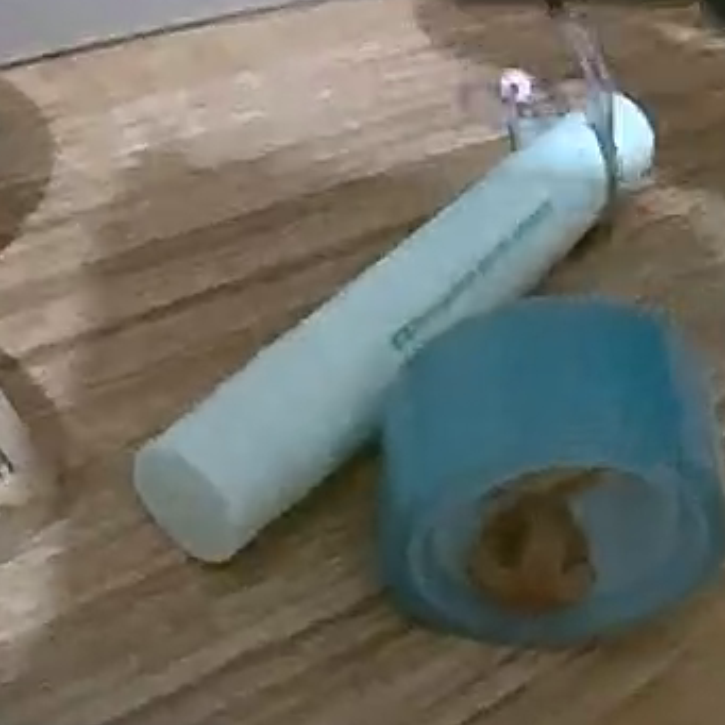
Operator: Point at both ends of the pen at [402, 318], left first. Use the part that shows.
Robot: [160, 530] and [633, 100]
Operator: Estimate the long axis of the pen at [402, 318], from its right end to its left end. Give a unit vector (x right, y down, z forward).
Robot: x=-0.56, y=0.49, z=-0.67
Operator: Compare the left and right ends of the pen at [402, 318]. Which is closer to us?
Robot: The left end
